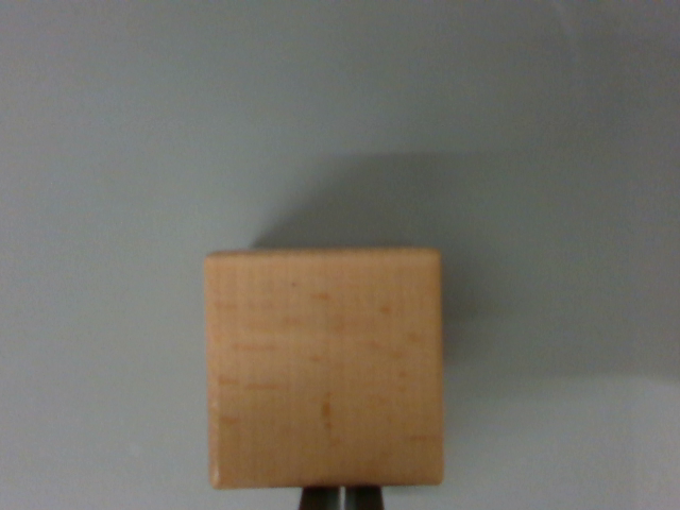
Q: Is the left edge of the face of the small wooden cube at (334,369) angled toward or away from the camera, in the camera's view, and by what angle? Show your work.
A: Normal (right, down, forward): [-0.01, 0.02, -1.00]
Result: Away by 1°.
